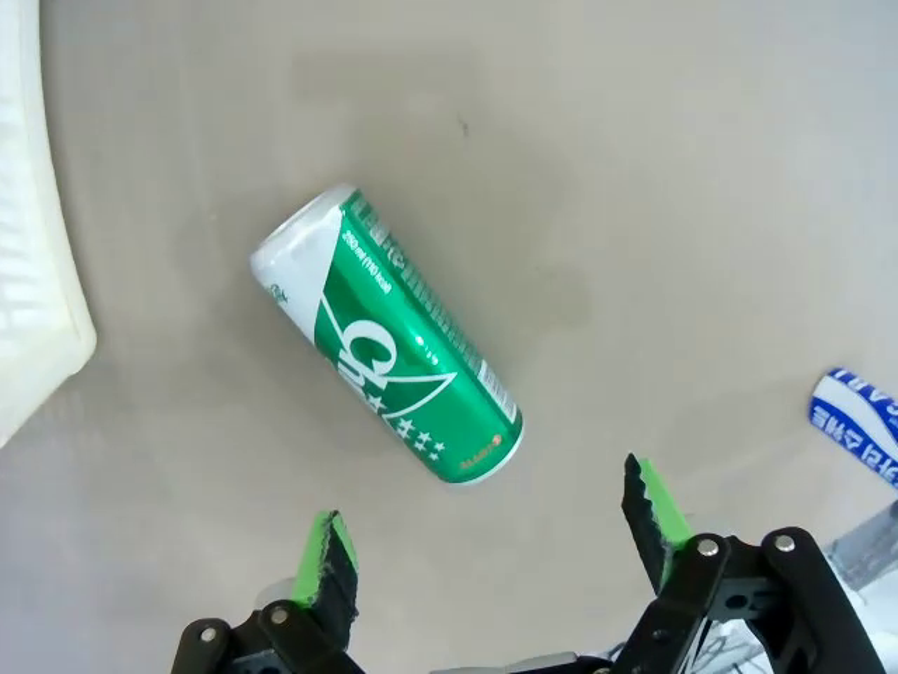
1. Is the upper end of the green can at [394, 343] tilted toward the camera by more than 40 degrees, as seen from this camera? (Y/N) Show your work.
Ends: upper [291, 216]; lower [500, 468]
Axis, lower to upper (right, down, forward): x=-0.57, y=-0.73, z=-0.37
Result: N
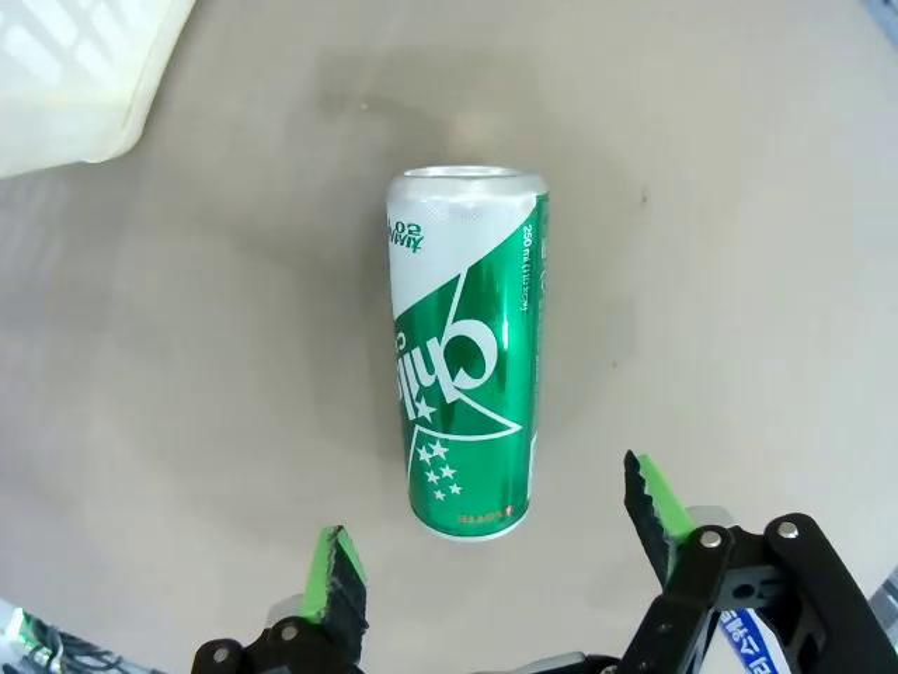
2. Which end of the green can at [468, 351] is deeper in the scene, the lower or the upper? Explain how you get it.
Ends: lower [472, 538]; upper [462, 165]
Axis, upper to lower (right, down, forward): x=0.04, y=0.92, z=0.39
Result: the lower end
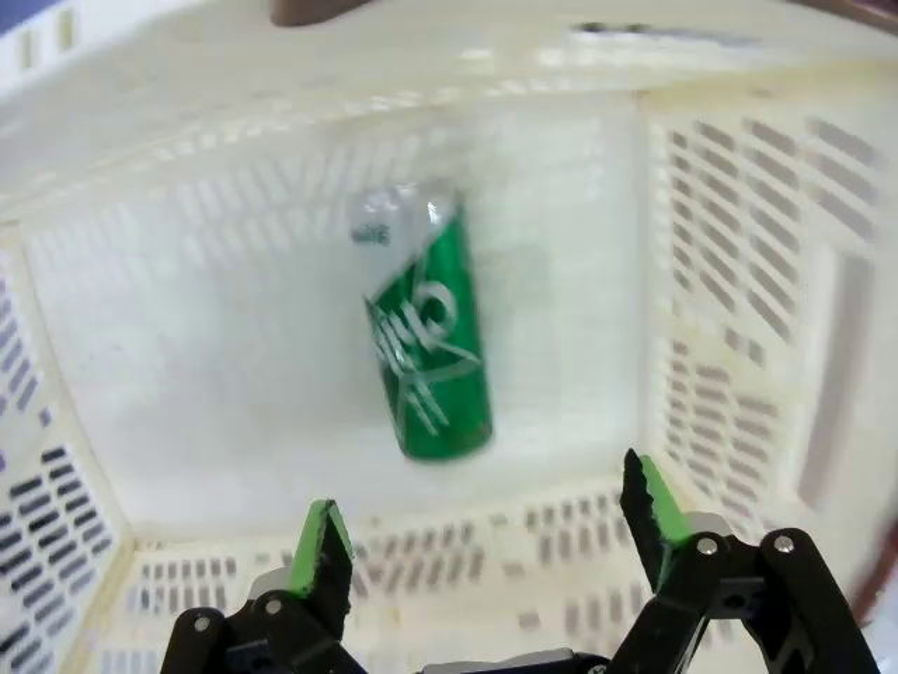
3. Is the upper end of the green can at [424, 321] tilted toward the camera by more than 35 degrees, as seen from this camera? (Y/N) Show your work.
Ends: upper [399, 184]; lower [449, 457]
Axis, lower to upper (right, down, forward): x=-0.16, y=-0.92, z=-0.35
Result: N
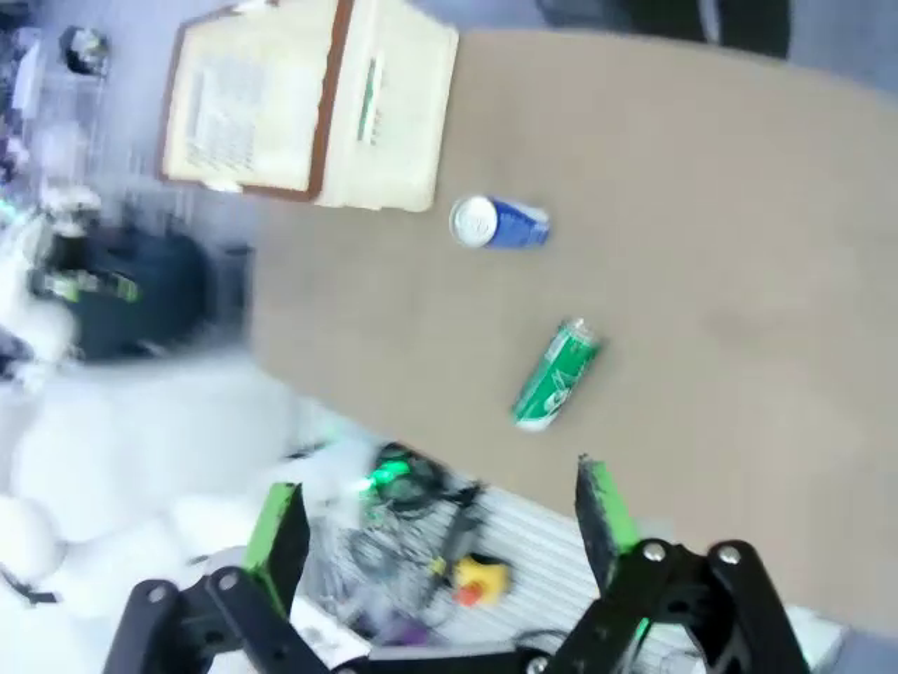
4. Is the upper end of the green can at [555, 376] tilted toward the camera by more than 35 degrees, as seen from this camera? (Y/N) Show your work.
Ends: upper [589, 323]; lower [521, 429]
Axis, lower to upper (right, down, forward): x=0.42, y=-0.82, z=-0.40
Result: N
